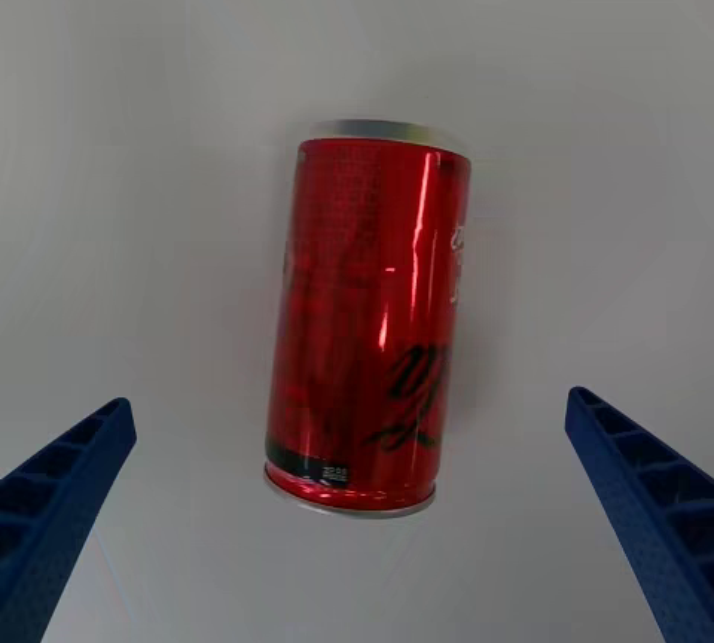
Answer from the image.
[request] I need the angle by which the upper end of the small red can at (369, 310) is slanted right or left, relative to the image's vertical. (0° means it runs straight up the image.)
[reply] 6 degrees right
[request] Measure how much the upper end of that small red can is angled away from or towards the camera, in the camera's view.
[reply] 5 degrees towards
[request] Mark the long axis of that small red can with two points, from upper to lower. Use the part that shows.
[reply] (391, 121) and (346, 512)
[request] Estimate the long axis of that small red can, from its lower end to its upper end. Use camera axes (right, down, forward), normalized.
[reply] (0.11, -0.99, -0.09)
